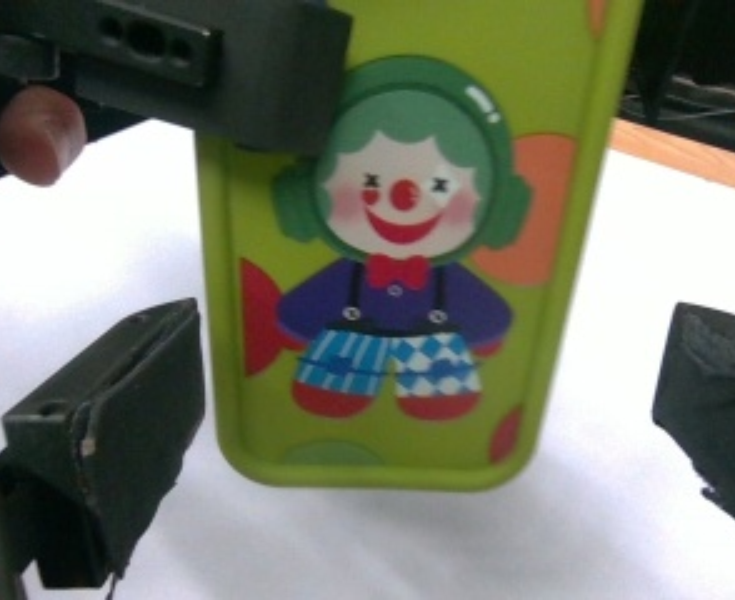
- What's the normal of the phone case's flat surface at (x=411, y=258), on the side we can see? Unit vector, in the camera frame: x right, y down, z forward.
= [0.01, 0.42, -0.91]
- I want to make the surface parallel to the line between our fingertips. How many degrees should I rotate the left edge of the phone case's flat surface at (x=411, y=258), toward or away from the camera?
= turn it 1 degree away from the camera
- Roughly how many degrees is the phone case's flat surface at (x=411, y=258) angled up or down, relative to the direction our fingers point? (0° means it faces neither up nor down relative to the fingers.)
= 7 degrees down
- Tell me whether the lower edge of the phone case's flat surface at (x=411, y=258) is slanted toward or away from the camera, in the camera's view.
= away from the camera
